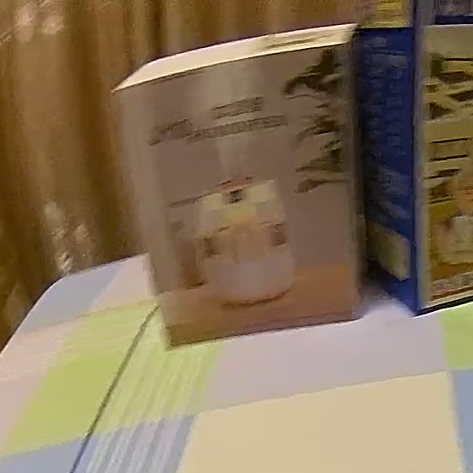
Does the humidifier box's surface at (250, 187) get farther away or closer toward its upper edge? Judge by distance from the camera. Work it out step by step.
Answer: Normal (right, down, forward): (-0.18, 0.35, -0.92)
Result: Closer.
